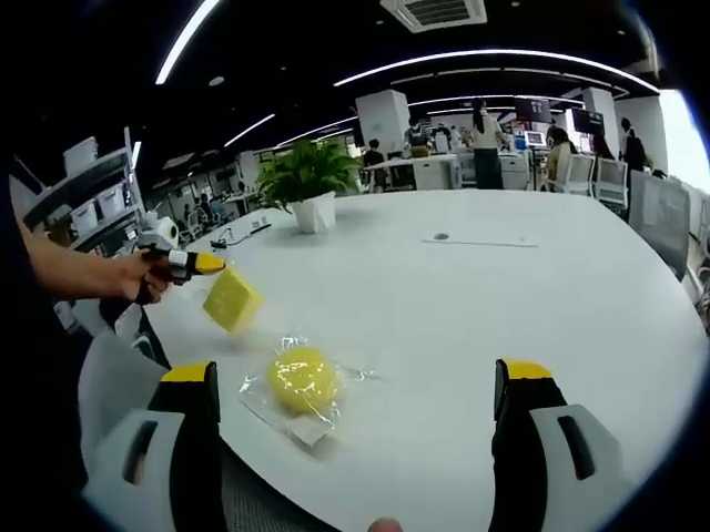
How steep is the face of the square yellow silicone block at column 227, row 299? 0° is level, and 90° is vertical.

57 deg

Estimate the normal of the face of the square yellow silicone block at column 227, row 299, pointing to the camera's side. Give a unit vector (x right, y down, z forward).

(0.02, -0.11, -0.99)

